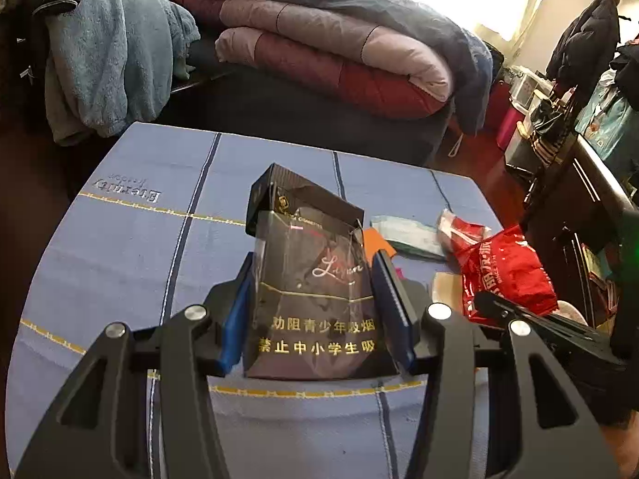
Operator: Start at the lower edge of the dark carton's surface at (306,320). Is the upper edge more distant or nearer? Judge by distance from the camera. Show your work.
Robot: Normal (right, down, forward): [0.39, -0.59, -0.71]
Result: More distant
